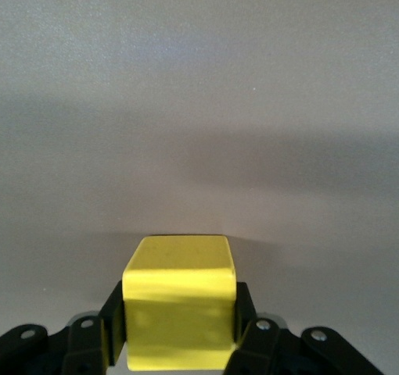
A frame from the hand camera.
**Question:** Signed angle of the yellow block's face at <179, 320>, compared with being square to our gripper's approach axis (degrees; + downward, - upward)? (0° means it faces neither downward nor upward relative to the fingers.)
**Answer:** 3

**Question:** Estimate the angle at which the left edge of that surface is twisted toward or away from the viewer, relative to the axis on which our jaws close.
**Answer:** 0°

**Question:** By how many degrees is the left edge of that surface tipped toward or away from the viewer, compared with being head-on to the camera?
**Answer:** 4° away

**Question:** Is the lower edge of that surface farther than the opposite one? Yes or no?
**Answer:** Yes

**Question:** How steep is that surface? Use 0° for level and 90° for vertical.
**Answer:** 9°

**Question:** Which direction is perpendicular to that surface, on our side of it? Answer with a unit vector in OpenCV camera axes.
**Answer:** x=0.00, y=0.16, z=-0.99

